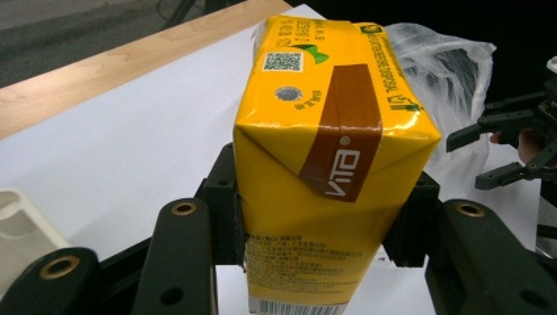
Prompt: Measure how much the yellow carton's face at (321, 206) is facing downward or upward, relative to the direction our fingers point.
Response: 19 degrees down

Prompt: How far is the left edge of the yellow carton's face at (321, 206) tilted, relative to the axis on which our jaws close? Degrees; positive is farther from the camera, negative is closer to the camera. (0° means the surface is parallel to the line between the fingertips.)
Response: 3

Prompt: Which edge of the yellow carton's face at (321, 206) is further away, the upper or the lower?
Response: lower

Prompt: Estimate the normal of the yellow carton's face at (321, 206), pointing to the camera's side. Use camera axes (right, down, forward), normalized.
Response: [-0.05, 0.59, -0.80]

